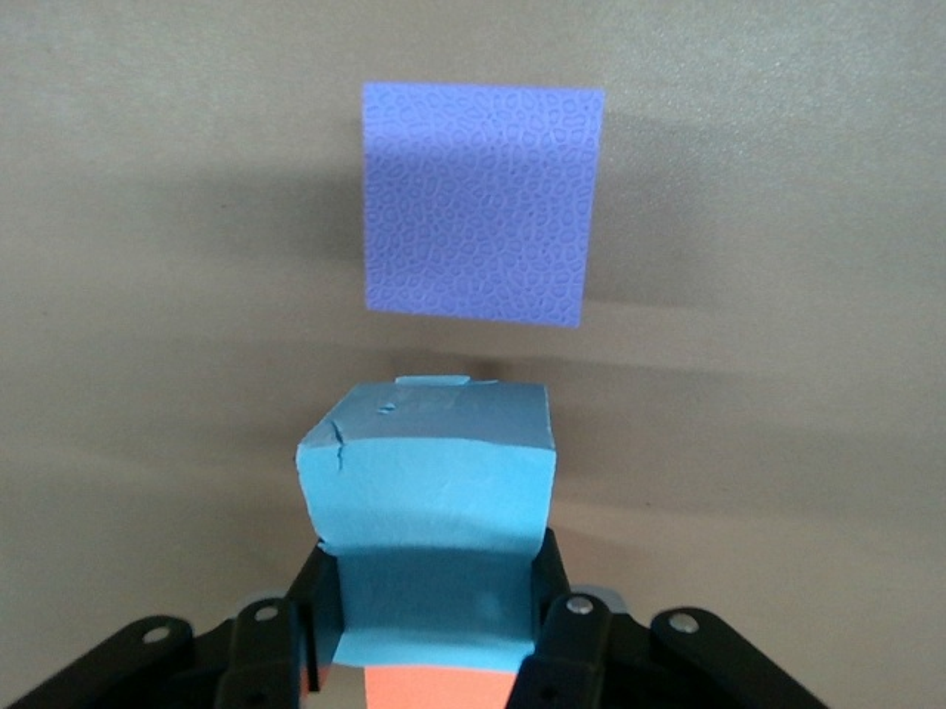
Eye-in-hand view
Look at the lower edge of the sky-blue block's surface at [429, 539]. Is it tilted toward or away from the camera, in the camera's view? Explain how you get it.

Normal (right, down, forward): x=-0.05, y=0.24, z=-0.97
Result: away

